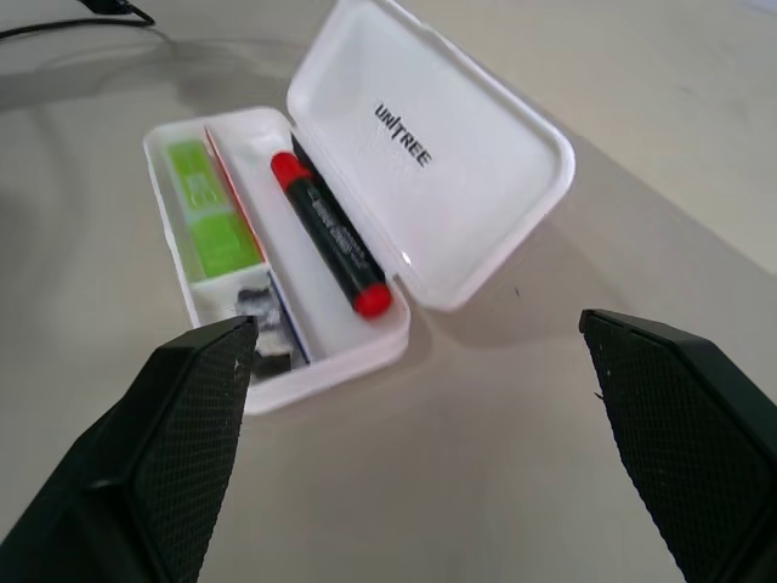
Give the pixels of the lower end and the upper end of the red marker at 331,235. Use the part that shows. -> 382,313 and 277,154
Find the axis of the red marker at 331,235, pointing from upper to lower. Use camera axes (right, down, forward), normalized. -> x=0.48, y=0.69, z=-0.55
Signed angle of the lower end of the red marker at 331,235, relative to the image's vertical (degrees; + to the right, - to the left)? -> 34
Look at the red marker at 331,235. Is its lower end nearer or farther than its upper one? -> nearer
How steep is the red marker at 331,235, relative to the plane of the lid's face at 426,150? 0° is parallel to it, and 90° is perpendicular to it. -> 2°
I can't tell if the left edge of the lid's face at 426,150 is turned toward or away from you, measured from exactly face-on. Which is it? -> away
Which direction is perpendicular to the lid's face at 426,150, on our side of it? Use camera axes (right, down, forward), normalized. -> x=-0.67, y=-0.15, z=-0.72
